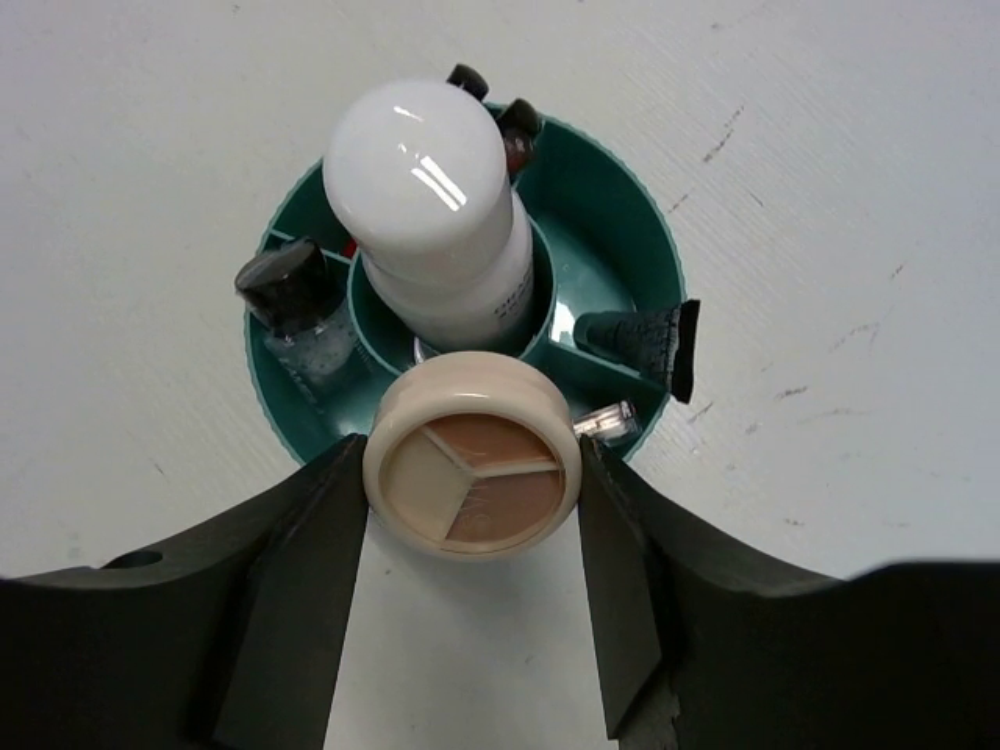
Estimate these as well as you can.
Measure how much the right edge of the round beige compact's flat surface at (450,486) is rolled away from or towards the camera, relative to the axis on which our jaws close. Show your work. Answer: Normal (right, down, forward): (0.04, 0.34, -0.94)
Line between the fingertips: (1.00, 0.01, 0.00)
Result: away by 3 degrees
